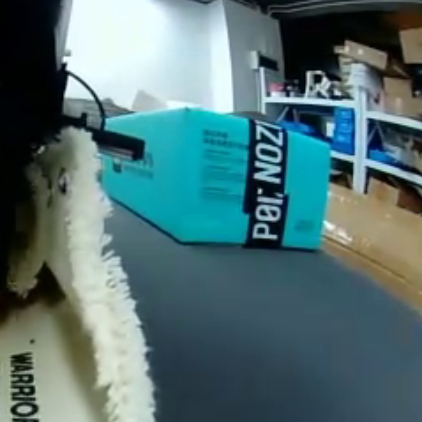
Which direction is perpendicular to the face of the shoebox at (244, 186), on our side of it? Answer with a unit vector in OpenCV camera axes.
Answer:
[0.49, 0.22, -0.84]
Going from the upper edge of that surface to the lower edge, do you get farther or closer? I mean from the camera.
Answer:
Farther
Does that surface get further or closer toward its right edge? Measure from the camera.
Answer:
Further
